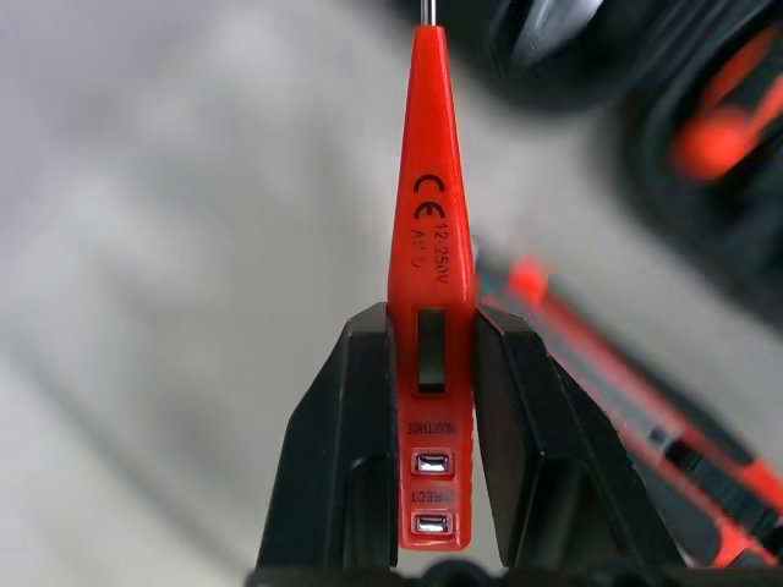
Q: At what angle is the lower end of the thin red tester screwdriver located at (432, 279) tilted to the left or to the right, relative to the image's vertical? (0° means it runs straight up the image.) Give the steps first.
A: Ends: lower (436, 550); upper (429, 0)
Result: Right by 1 degree.
